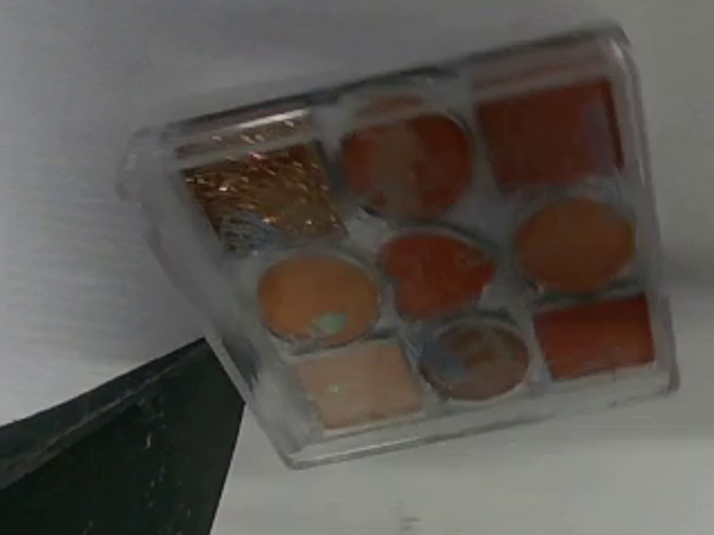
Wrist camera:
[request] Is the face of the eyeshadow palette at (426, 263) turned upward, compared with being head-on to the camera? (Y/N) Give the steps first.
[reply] Normal (right, down, forward): [-0.03, 0.57, -0.82]
Result: N
